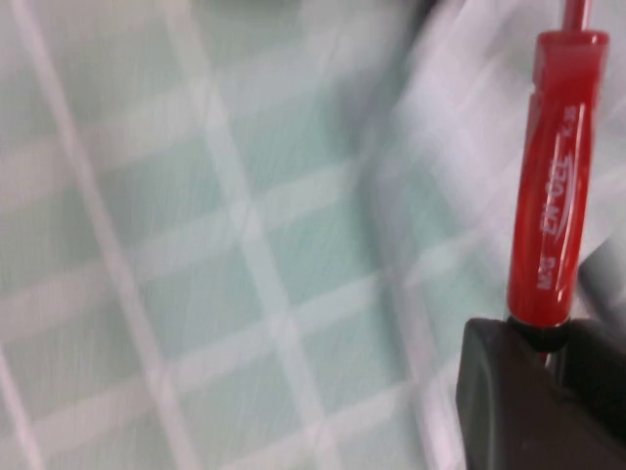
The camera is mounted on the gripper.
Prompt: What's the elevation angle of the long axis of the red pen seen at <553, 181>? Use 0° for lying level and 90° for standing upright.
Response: 16 deg

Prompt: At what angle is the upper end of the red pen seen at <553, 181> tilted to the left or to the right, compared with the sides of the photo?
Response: right by 7 deg

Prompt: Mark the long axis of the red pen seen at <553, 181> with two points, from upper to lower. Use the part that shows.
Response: <574, 0> and <533, 350>

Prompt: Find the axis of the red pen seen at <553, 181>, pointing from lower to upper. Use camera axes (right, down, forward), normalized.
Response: [0.02, -0.98, -0.22]

